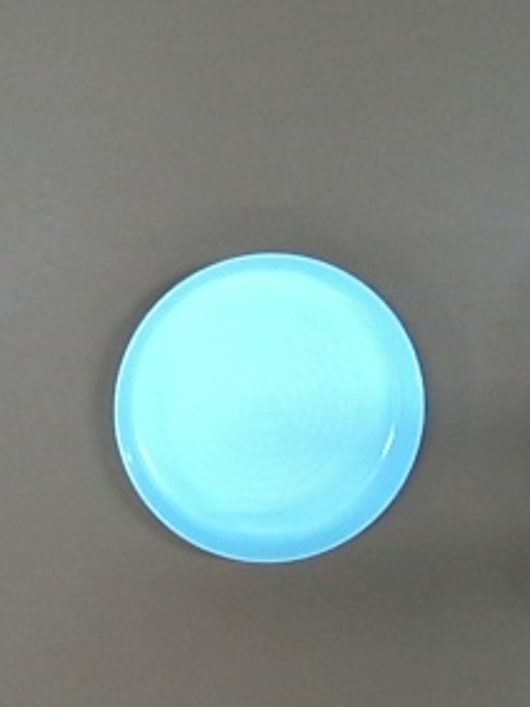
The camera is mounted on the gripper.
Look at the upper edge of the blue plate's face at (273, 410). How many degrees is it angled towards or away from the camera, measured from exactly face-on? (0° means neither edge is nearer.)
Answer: 4 degrees towards
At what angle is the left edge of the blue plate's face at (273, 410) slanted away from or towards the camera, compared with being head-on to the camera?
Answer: 7 degrees towards
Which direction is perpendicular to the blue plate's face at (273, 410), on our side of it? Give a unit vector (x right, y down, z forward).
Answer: x=0.12, y=0.02, z=-0.99
